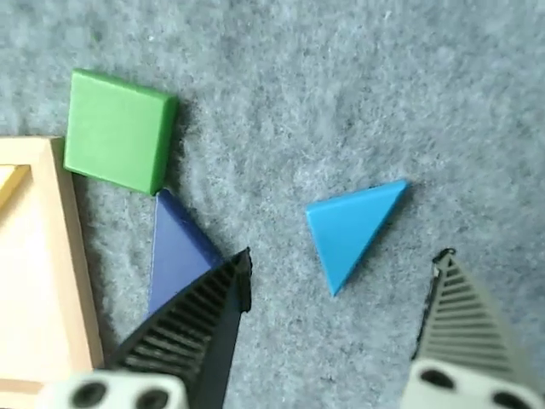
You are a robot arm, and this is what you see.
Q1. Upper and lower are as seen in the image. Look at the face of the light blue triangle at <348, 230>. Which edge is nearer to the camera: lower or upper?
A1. Upper.

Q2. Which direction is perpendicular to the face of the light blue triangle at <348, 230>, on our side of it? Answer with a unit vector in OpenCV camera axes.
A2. (-0.14, 0.27, -0.95)

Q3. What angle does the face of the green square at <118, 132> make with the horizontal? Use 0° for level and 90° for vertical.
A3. 2 degrees.

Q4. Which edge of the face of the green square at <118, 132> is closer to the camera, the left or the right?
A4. Right.

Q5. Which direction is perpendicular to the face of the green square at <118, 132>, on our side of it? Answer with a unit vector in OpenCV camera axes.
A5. (-0.17, 0.27, -0.95)

